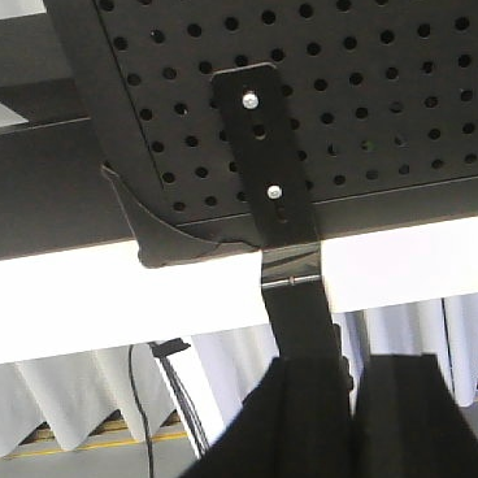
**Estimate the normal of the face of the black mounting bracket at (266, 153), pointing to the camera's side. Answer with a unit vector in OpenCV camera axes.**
(-0.10, 0.54, -0.84)

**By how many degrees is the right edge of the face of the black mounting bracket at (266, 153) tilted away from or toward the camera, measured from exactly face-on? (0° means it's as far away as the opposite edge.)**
4° toward the camera

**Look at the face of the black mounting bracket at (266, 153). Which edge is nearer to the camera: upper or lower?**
The upper edge

